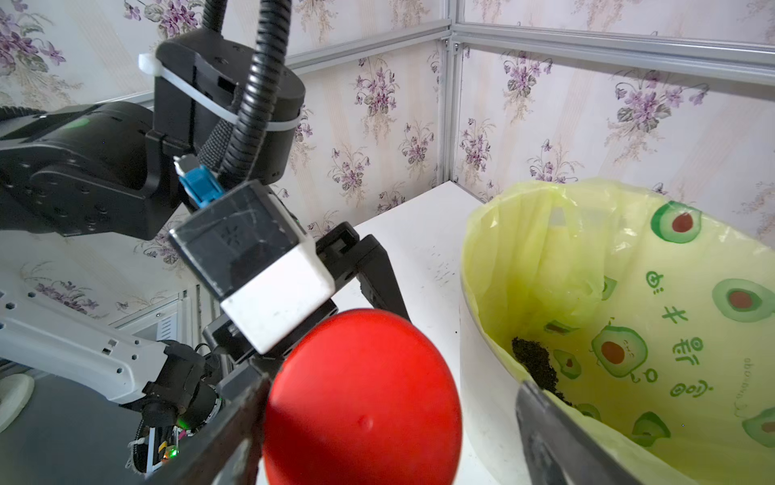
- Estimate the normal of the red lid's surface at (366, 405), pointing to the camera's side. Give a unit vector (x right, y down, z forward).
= x=0.05, y=-0.19, z=-0.98
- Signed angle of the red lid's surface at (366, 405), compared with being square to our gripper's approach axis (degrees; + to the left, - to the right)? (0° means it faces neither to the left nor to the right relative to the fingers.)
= -4
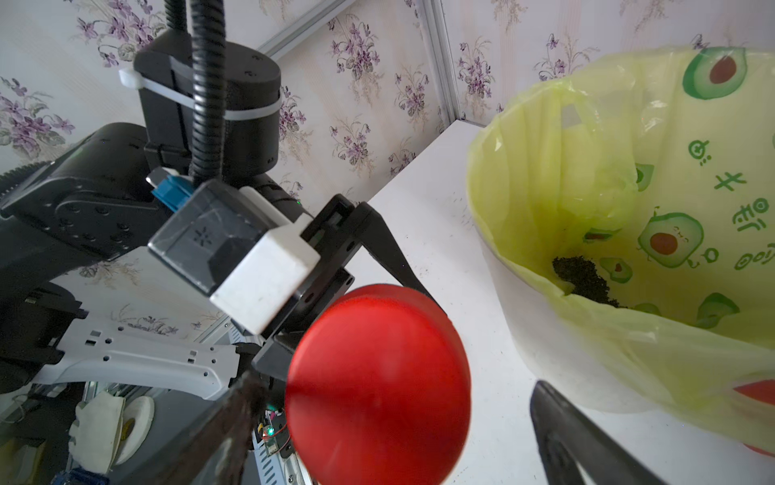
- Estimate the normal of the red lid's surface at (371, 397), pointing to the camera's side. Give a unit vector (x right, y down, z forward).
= x=-0.06, y=-0.05, z=-1.00
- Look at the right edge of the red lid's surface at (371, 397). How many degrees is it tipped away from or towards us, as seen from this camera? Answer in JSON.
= {"direction": "towards", "degrees": 7}
